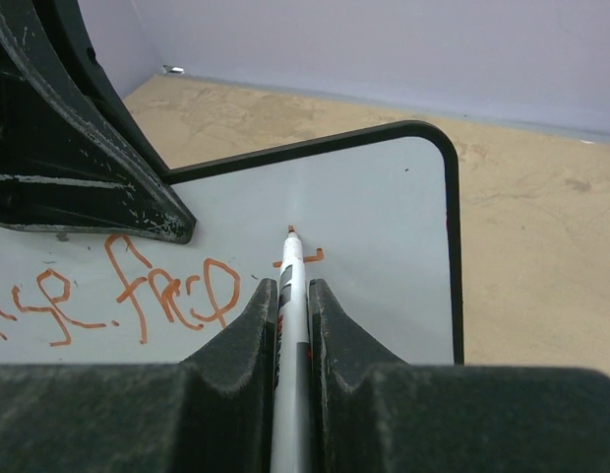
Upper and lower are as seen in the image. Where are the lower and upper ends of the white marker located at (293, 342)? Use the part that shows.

(294, 472) and (292, 226)

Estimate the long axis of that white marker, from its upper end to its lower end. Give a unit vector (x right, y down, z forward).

x=0.03, y=0.34, z=-0.94

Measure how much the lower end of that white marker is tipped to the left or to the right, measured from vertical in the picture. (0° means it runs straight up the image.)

0°.

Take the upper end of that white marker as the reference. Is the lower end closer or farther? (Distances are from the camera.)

Closer.

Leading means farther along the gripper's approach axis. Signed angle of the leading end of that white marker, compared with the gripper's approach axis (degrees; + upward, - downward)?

-26

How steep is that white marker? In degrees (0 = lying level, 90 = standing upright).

27°.

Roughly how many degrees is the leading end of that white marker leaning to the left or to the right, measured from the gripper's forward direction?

1° left.

